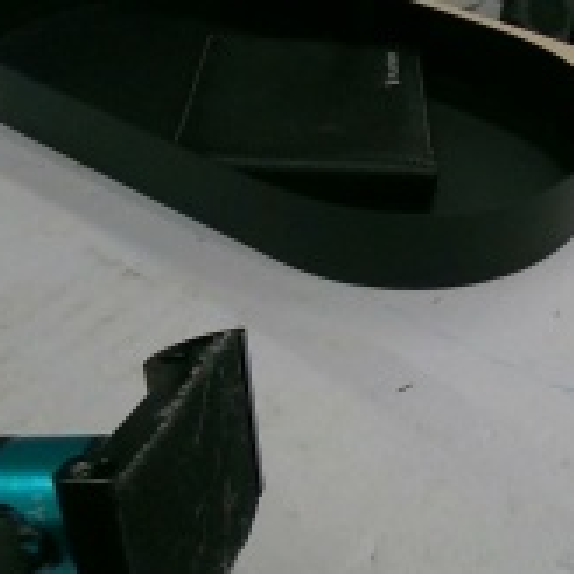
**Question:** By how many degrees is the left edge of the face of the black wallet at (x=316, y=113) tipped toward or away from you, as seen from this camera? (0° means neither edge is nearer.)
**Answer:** Away by 3 deg

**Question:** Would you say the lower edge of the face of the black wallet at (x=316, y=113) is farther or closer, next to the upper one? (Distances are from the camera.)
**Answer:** Closer

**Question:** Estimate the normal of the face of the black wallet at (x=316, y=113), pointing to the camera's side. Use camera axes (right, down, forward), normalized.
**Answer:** x=-0.07, y=-0.77, z=-0.63

